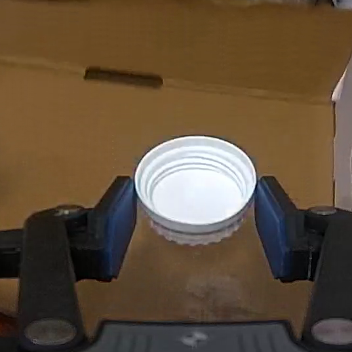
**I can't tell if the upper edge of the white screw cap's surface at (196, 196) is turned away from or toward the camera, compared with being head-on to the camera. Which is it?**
Away.

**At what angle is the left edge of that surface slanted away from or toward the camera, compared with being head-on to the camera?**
3° toward.

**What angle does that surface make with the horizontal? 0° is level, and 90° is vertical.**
6°.

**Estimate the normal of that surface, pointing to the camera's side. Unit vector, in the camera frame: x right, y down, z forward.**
x=0.01, y=-0.65, z=-0.76

